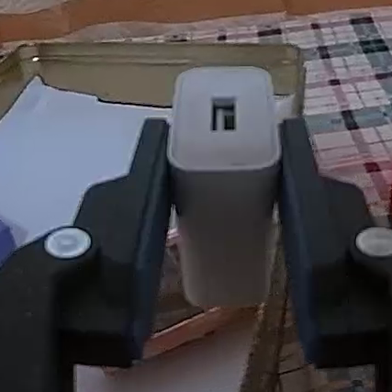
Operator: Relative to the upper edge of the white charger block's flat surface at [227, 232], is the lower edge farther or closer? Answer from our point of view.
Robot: Farther.
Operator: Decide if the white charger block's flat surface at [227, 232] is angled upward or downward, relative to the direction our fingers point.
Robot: Downward.
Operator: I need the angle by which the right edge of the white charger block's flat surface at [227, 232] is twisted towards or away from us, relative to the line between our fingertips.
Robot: Away from us by 1 deg.
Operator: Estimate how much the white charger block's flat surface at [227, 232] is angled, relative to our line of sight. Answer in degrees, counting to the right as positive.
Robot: 4
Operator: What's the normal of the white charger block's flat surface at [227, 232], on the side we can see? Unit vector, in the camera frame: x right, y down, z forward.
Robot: (0.00, 0.75, -0.67)
